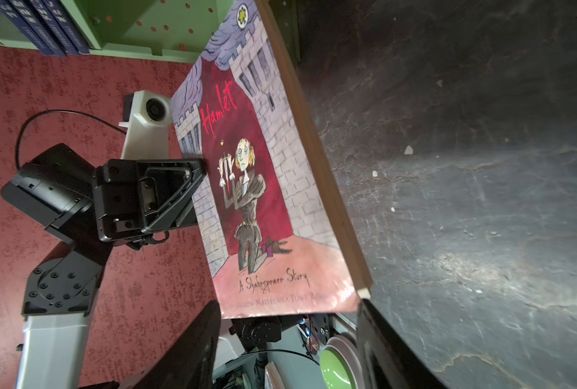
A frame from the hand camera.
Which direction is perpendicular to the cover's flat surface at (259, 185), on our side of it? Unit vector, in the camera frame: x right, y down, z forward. [-0.60, 0.10, -0.79]
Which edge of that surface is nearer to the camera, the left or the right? The right edge.
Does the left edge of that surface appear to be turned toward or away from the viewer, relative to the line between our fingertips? Away from the viewer.
